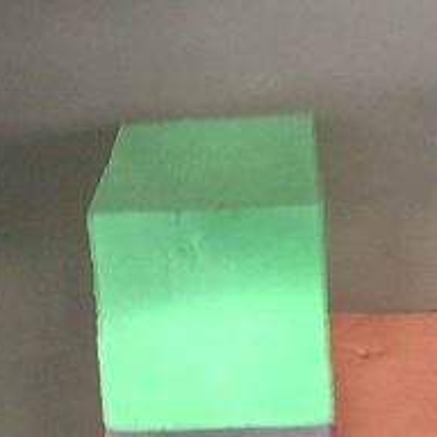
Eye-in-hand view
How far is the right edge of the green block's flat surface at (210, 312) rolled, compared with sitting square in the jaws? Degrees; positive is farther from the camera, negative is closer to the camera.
-1
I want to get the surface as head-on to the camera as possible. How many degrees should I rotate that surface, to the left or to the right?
turn it right by 5 degrees
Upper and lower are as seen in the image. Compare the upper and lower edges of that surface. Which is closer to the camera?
upper
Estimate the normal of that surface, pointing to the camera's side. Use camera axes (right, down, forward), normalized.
(-0.08, 0.42, -0.90)
